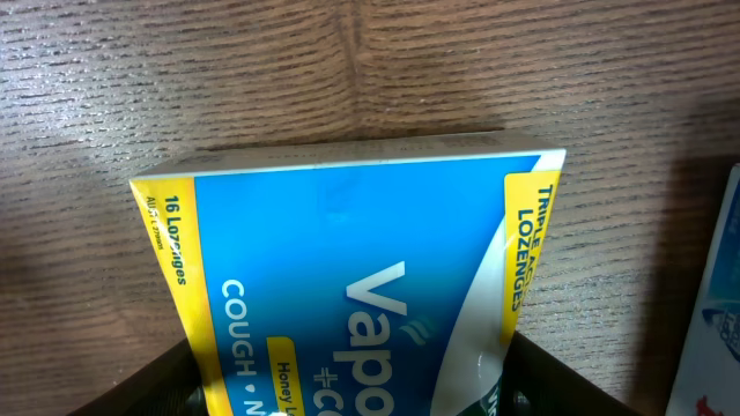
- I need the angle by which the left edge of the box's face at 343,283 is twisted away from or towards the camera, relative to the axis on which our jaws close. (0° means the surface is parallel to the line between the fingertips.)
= 1° towards
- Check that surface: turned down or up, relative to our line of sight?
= Down
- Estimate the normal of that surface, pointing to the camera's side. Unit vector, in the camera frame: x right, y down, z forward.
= (0.01, 0.30, -0.96)
